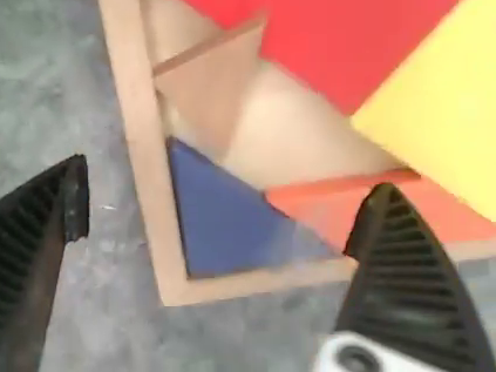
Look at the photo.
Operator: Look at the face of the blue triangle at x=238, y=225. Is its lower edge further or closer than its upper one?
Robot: Further.
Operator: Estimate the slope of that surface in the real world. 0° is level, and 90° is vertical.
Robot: 2°.
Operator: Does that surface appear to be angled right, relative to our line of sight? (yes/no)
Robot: Yes.
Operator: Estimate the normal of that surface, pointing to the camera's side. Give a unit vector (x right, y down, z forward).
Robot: x=0.24, y=0.52, z=-0.82
